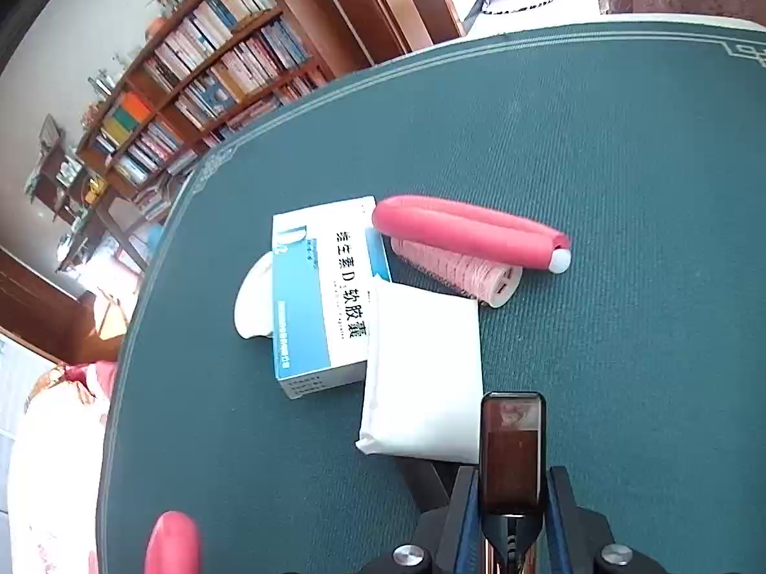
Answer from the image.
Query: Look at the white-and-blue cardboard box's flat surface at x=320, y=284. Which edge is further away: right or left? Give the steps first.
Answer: Normal (right, down, forward): (-0.14, -0.58, -0.80)
Result: Left.
